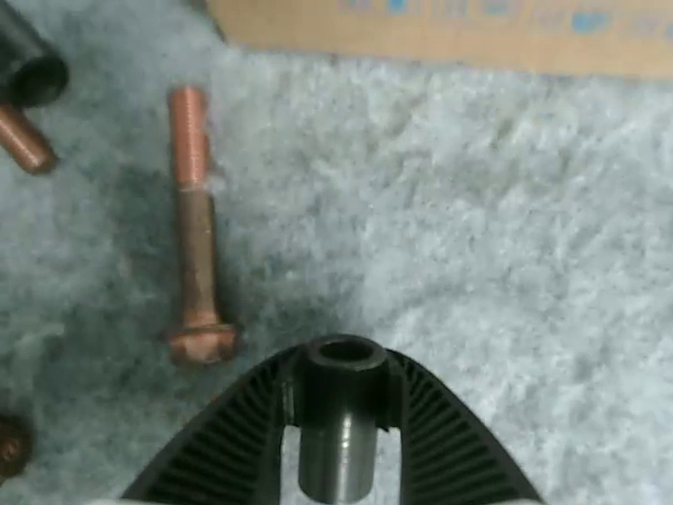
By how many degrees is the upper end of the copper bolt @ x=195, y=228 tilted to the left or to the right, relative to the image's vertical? 5° to the left
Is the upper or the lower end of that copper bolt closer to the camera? the lower end
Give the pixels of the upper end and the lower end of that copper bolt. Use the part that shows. x=184, y=86 and x=206, y=363
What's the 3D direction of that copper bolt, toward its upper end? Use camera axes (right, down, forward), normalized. (-0.11, -0.98, 0.15)
